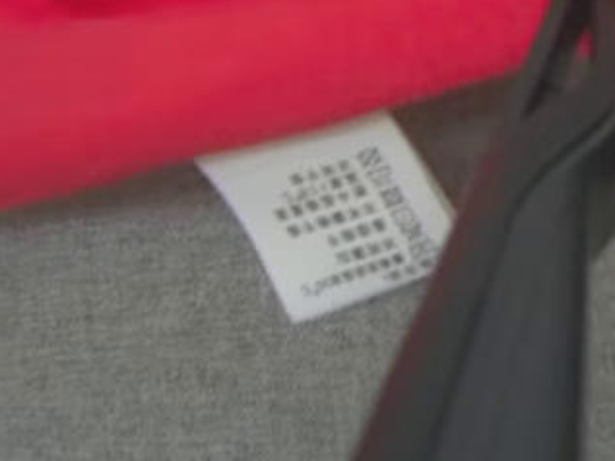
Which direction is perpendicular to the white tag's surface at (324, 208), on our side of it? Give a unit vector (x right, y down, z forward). (-0.50, 0.26, -0.83)
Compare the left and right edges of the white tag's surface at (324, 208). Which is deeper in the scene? The left edge.
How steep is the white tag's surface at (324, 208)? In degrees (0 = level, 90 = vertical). 14°.
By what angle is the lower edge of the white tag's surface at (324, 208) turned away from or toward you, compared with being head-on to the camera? 16° away from me.
